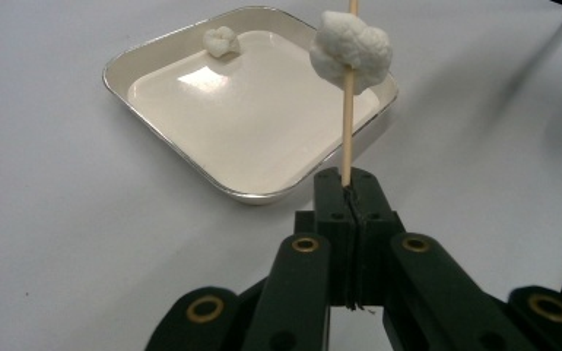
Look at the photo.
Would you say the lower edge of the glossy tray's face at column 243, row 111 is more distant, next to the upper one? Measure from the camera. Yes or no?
no
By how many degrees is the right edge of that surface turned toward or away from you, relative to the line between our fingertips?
away from me by 7 deg
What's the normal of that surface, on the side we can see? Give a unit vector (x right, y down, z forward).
x=0.05, y=-0.59, z=-0.80
